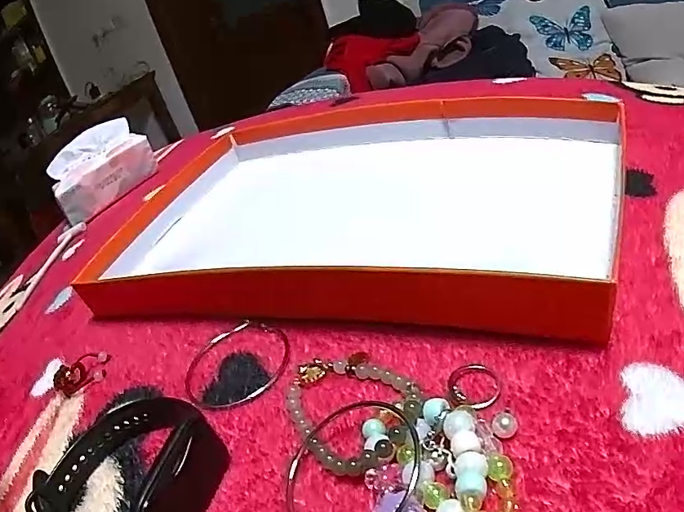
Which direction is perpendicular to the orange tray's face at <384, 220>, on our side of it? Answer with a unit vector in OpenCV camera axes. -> x=-0.31, y=-0.79, z=-0.53
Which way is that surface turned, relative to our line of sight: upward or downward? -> Upward
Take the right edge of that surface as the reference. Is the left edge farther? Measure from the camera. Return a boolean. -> True
